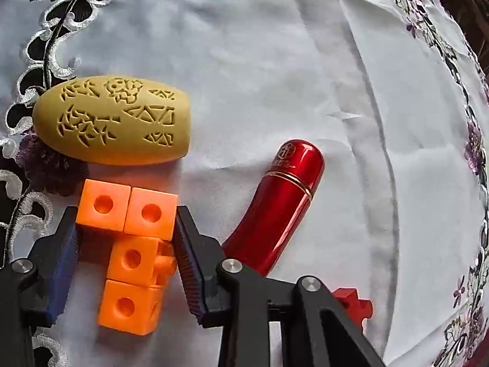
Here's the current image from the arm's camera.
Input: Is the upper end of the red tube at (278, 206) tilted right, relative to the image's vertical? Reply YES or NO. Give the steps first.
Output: Ends: upper (308, 142); lower (242, 267)
Result: YES
